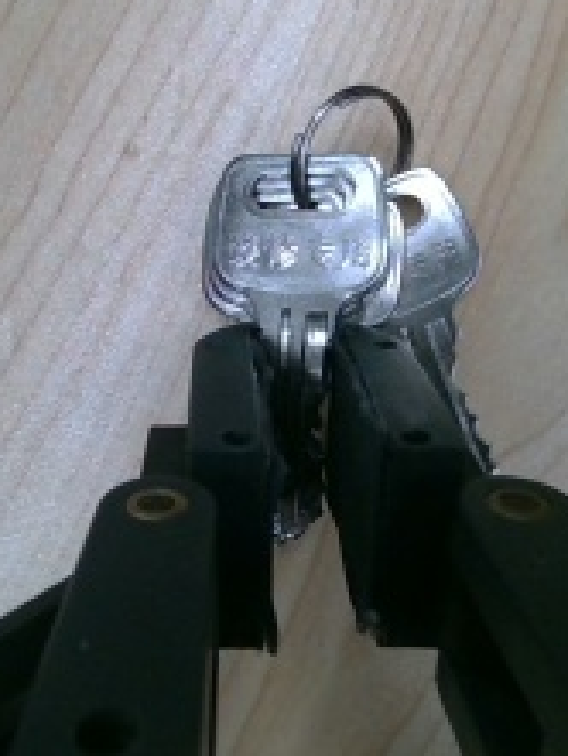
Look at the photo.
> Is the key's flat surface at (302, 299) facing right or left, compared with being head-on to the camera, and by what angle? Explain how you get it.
Normal (right, down, forward): (-0.03, 0.09, -1.00)
Result: 0°.
